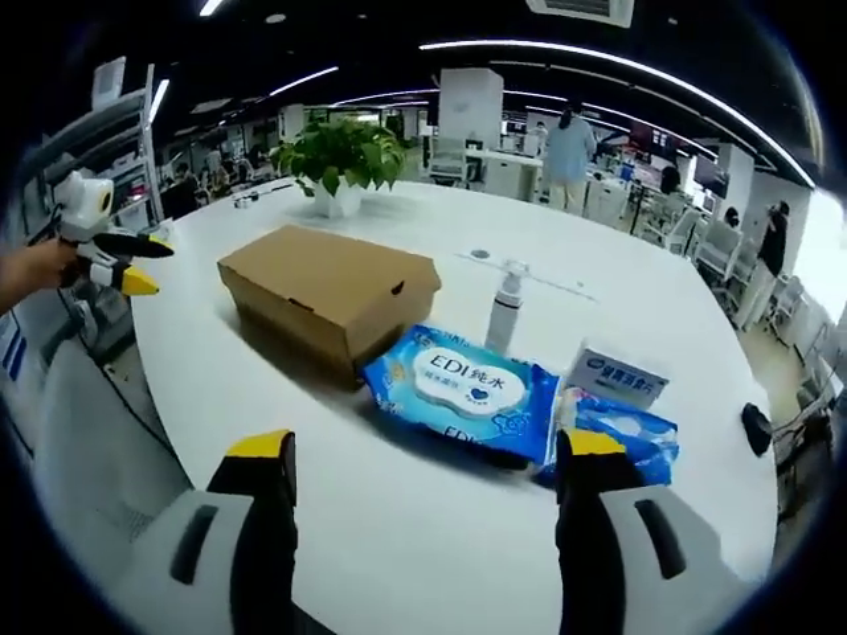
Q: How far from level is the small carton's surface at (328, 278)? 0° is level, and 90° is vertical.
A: 1°
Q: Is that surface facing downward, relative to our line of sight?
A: no
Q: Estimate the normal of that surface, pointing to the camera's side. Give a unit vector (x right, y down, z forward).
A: x=0.01, y=-0.77, z=-0.64
